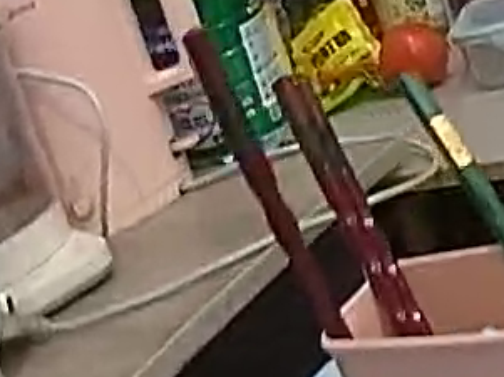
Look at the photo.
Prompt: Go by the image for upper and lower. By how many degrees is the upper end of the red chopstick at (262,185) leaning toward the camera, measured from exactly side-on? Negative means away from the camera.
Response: 17

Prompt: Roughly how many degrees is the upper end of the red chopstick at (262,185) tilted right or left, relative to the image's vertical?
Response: left by 26 deg

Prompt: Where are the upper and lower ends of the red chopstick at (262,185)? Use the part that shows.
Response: (190,28) and (342,340)

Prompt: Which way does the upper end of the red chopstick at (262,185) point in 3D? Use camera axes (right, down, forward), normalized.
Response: x=-0.45, y=-0.85, z=-0.29

